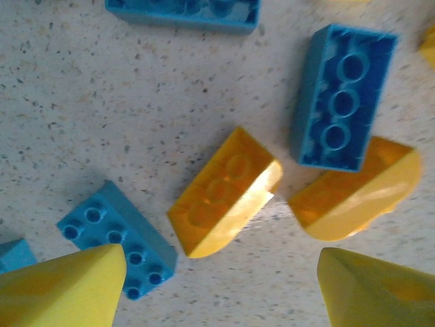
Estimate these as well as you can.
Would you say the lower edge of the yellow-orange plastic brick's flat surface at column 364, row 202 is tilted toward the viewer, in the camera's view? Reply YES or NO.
NO
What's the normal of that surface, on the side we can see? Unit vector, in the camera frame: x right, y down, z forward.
[0.02, 0.28, -0.96]
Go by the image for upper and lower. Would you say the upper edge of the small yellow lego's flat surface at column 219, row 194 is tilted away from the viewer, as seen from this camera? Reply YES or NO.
YES
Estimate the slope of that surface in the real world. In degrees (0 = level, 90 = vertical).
62 degrees
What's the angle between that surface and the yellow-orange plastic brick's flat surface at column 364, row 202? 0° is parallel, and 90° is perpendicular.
62 degrees
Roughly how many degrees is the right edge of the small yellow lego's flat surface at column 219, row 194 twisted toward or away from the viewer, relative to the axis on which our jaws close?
41 degrees toward the viewer
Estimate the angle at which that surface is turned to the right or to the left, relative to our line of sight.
45 degrees to the left
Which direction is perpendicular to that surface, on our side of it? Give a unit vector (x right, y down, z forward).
[-0.67, -0.39, -0.63]
